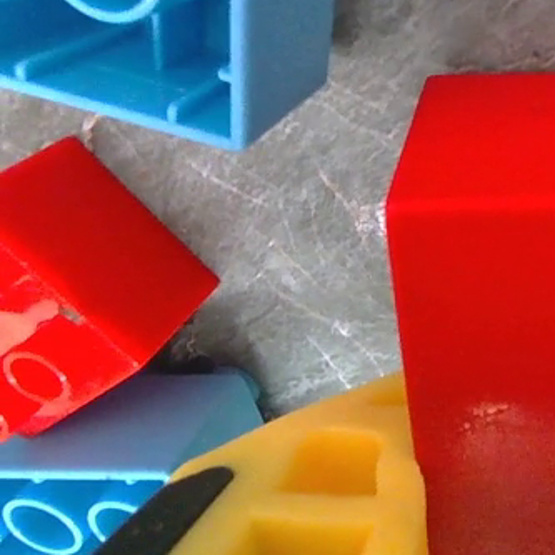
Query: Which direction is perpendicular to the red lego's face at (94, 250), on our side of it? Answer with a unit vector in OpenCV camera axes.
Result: [0.57, -0.34, -0.75]
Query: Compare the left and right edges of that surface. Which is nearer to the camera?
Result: The left edge.
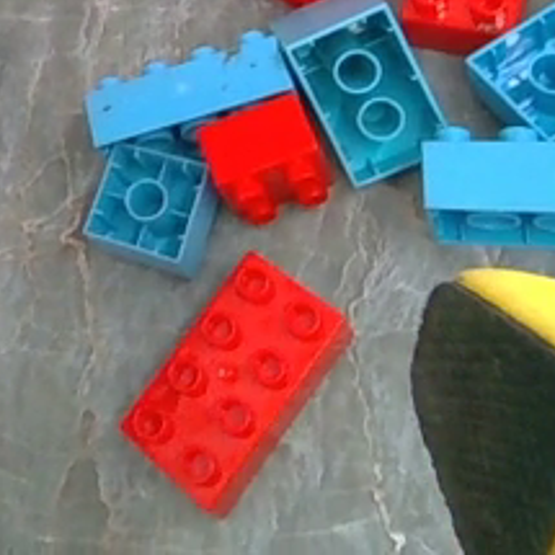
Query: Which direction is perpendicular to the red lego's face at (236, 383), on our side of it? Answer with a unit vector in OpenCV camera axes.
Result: [-0.18, -0.28, -0.94]
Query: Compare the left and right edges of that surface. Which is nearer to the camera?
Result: The right edge.
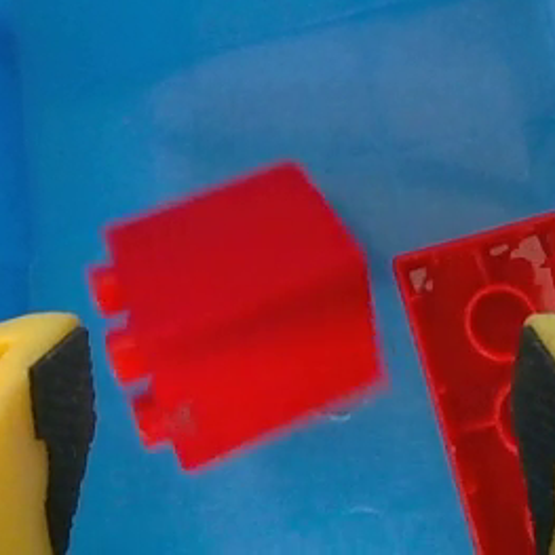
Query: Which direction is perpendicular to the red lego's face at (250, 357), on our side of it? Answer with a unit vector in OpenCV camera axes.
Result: [0.27, 0.46, -0.85]
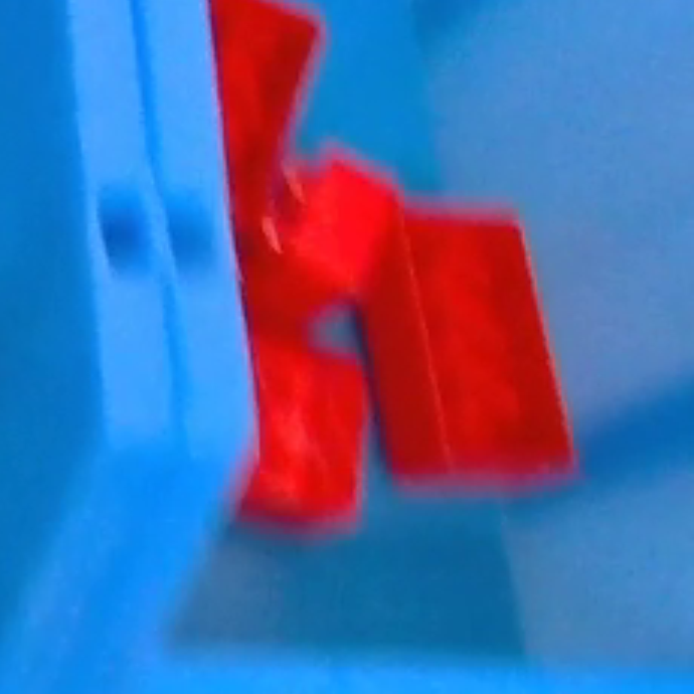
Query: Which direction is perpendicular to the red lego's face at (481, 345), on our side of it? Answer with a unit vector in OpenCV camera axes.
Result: [0.43, -0.35, -0.84]
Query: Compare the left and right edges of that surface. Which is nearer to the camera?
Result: The left edge.
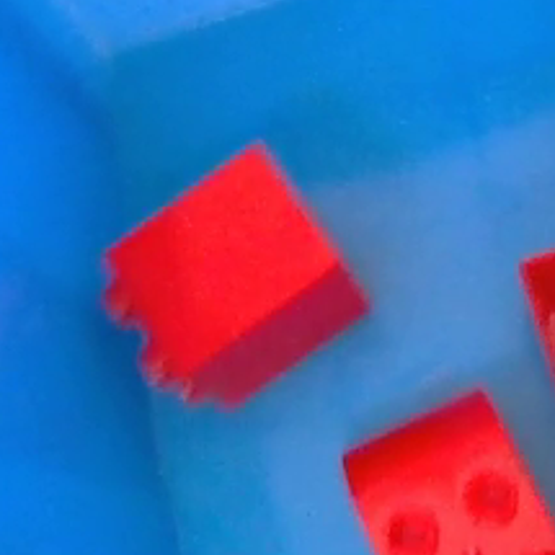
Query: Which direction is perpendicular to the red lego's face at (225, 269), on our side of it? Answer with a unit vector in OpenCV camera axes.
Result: [-0.25, -0.27, -0.93]
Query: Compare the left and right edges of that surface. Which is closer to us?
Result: The right edge.
